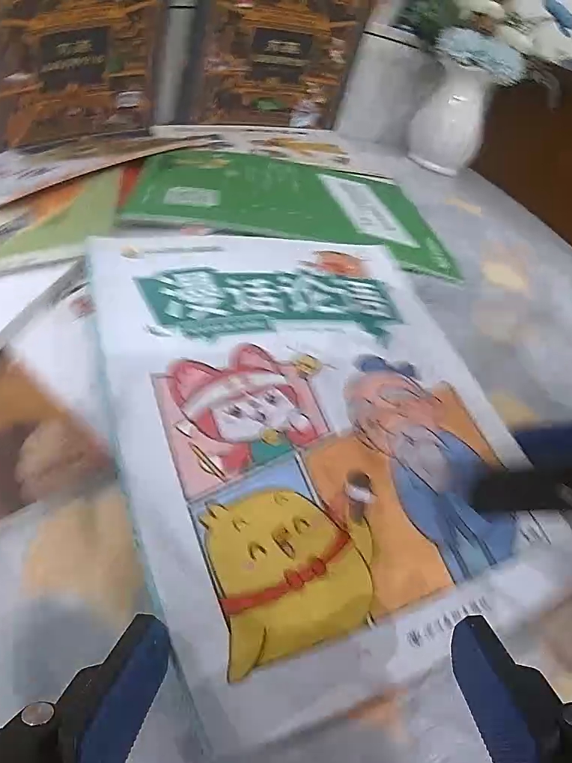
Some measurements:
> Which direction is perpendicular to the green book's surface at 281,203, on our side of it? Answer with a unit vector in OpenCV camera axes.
x=0.26, y=-0.70, z=-0.67
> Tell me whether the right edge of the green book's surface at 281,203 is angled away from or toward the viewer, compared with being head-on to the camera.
away
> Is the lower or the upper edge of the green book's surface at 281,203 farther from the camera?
upper
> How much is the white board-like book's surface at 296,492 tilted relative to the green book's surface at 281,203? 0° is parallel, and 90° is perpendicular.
5°
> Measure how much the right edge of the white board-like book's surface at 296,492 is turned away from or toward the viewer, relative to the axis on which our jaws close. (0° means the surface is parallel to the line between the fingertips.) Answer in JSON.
{"direction": "away", "degrees": 15}
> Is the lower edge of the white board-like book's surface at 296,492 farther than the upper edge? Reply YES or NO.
NO
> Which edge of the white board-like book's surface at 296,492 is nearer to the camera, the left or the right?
left
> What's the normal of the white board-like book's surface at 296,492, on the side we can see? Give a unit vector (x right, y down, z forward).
x=0.24, y=-0.64, z=-0.73
